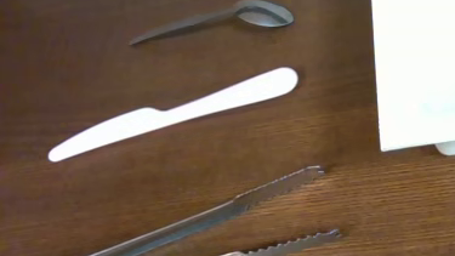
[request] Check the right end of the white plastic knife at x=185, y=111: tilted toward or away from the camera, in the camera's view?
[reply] Toward the camera.
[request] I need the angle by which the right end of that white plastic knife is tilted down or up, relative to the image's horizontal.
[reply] 16 degrees up.
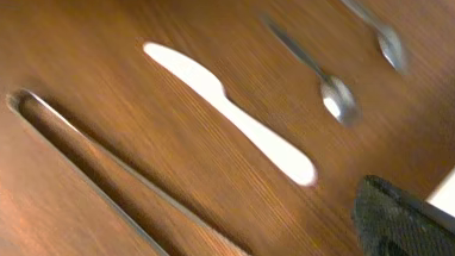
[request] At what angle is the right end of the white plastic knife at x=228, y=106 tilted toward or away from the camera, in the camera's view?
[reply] 8 degrees toward the camera.
